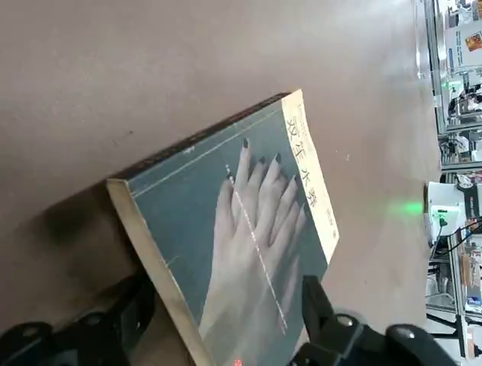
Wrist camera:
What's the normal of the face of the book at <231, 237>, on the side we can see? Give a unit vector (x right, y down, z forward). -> (0.83, -0.13, -0.55)
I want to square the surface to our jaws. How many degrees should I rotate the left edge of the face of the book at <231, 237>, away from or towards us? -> turn it away from us by 58 deg
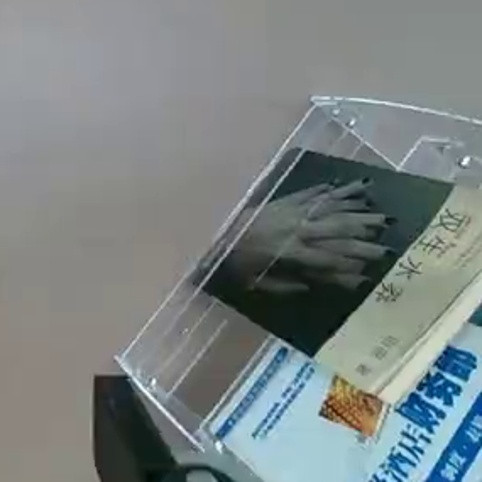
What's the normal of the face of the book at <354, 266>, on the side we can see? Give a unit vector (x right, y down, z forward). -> (-0.55, -0.55, -0.62)
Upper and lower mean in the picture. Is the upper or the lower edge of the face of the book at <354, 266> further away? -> the upper edge
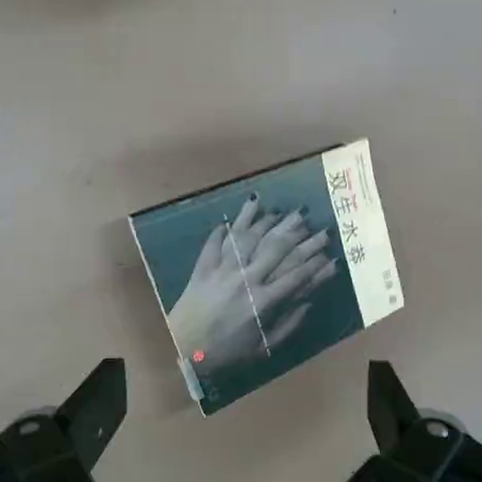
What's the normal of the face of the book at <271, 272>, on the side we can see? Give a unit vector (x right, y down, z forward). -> (0.38, 0.10, -0.92)
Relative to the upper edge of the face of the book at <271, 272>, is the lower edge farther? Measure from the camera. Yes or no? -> yes
